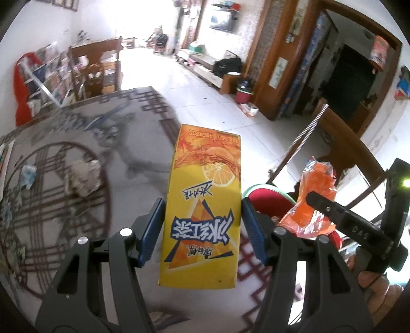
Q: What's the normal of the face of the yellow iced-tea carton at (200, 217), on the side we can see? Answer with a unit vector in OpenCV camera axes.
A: x=0.19, y=-0.40, z=-0.90
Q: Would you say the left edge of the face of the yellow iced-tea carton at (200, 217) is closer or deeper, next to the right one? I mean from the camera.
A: Closer.
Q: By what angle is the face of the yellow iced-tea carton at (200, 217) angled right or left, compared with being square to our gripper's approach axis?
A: 13 degrees right.
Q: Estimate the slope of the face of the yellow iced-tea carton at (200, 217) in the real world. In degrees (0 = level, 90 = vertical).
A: 14 degrees.
